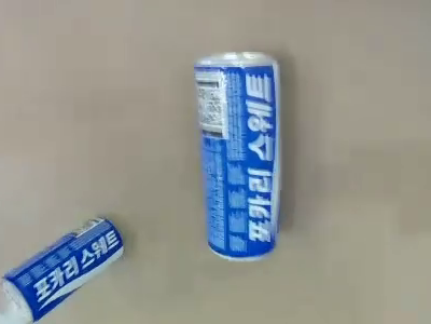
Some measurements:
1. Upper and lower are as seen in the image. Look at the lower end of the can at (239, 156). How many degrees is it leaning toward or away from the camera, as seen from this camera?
away by 19°
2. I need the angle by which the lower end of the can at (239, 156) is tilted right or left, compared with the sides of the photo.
right by 1°
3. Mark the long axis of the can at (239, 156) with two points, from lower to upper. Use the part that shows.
(239, 260) and (234, 52)
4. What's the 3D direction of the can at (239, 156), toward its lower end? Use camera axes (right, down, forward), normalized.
(0.04, 0.95, 0.32)
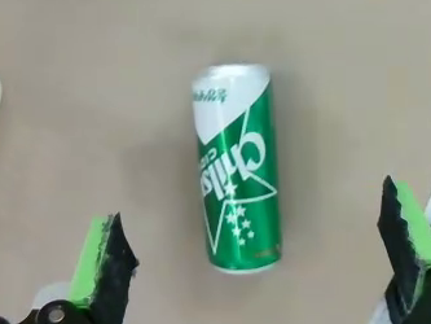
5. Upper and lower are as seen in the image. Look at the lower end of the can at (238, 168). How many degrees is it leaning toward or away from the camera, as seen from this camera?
away by 13°
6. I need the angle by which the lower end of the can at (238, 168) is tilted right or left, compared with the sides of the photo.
right by 4°
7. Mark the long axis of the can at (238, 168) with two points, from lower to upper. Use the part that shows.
(244, 272) and (231, 64)
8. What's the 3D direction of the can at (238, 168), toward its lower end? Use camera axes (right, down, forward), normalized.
(0.07, 0.98, 0.20)
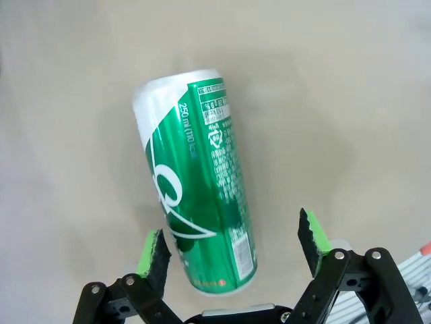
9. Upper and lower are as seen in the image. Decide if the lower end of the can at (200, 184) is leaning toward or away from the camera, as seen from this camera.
away
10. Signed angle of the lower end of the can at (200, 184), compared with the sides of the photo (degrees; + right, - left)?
14
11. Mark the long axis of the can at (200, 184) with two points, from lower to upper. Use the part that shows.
(228, 292) and (174, 74)
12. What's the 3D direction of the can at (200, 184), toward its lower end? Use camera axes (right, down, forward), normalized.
(0.21, 0.95, 0.25)
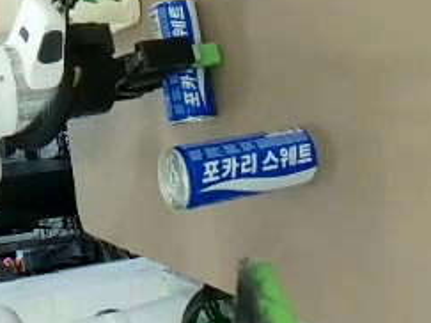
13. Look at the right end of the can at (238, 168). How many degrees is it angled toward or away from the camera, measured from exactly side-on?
away by 26°
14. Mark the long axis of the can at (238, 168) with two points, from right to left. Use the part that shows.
(316, 156) and (159, 180)
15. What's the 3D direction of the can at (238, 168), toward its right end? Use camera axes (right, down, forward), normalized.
(0.91, -0.13, 0.40)
